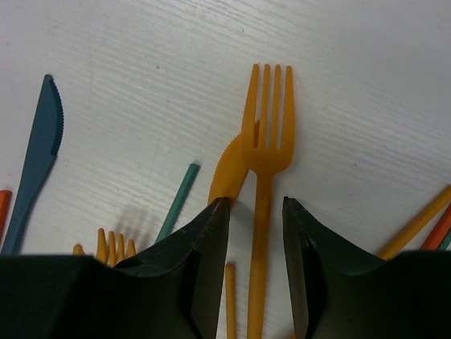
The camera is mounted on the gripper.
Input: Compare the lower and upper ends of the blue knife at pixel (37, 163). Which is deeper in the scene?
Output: lower
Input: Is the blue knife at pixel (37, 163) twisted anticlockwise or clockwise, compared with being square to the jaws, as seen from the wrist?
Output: clockwise
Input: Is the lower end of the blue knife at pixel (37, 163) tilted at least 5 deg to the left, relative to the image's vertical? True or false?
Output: true
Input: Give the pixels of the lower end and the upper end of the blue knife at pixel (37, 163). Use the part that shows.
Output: (11, 254) and (60, 78)
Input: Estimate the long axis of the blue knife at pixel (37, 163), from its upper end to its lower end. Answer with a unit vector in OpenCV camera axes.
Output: x=-0.37, y=0.90, z=0.25
